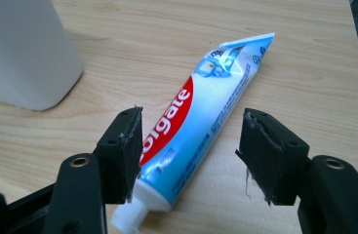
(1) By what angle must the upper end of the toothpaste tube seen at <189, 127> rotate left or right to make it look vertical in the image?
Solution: turn it 32° left
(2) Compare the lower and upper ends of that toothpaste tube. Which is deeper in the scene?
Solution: the upper end
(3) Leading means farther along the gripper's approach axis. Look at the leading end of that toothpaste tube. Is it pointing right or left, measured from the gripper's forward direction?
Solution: right
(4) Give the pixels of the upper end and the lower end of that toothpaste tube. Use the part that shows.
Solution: <254, 22> and <124, 233>
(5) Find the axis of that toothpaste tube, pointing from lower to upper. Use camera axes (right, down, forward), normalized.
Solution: [0.48, -0.72, 0.50]
